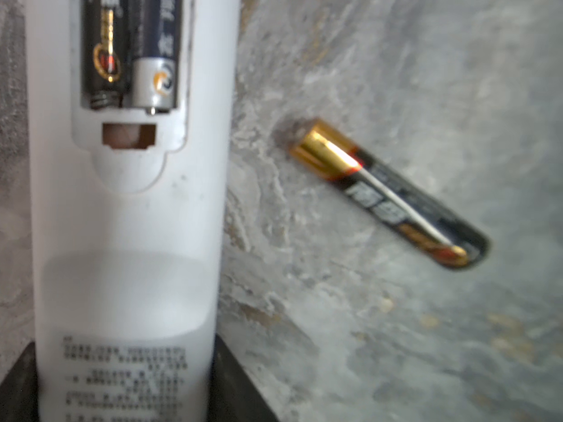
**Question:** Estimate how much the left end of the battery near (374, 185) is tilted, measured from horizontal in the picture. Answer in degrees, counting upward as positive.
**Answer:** 37

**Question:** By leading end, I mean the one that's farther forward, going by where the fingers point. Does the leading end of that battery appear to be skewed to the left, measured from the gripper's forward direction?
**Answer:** Yes.

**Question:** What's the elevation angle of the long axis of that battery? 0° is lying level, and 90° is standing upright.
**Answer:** 2°.

